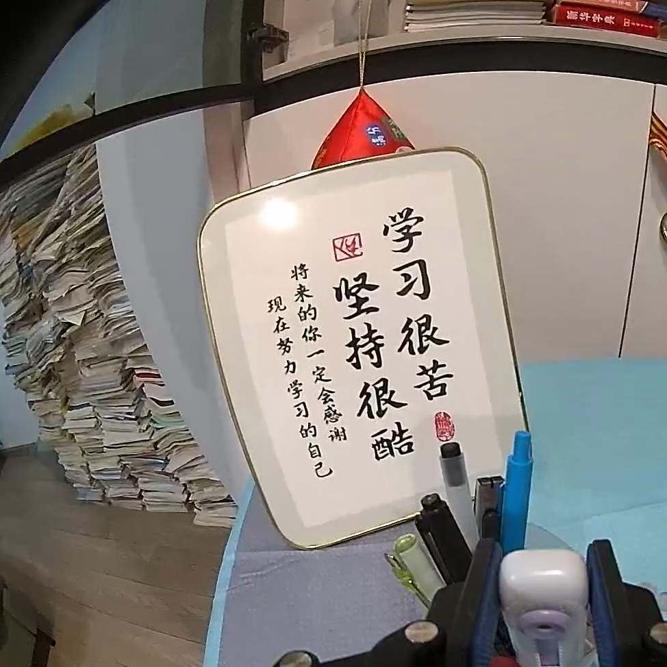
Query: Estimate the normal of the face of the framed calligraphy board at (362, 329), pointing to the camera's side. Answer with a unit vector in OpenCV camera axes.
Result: (-0.08, 0.03, -1.00)
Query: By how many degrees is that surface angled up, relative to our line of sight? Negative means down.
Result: -1
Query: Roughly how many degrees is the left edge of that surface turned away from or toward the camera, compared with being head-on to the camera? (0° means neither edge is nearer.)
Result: 1 deg away from the camera.
